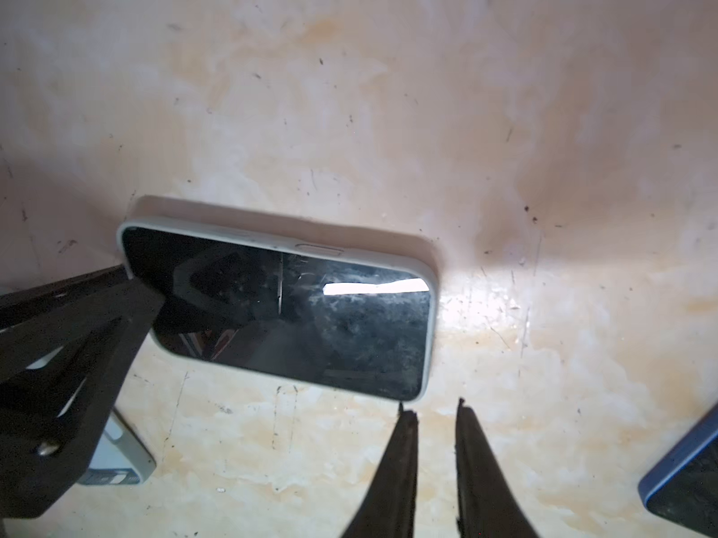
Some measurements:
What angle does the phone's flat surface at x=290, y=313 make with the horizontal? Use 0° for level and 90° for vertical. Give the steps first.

Normal (right, down, forward): (-0.33, 0.41, -0.85)
Up: (-0.35, 0.40, -0.85)
Result: 1°

